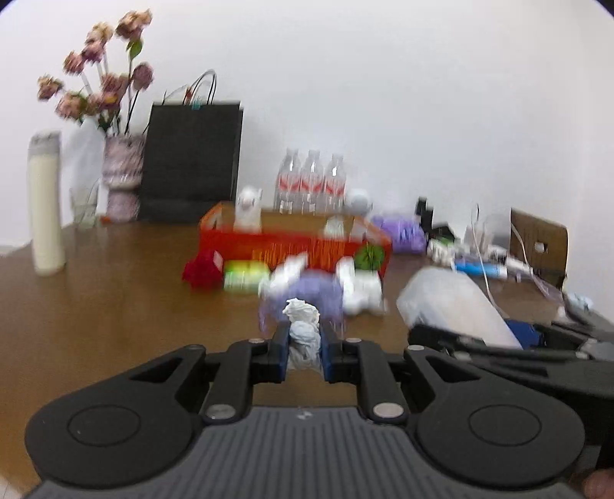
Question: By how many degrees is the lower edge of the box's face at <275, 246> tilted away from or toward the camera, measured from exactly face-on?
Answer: Away by 20 degrees

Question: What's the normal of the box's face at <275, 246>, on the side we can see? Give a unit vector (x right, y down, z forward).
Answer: x=0.14, y=0.35, z=-0.93

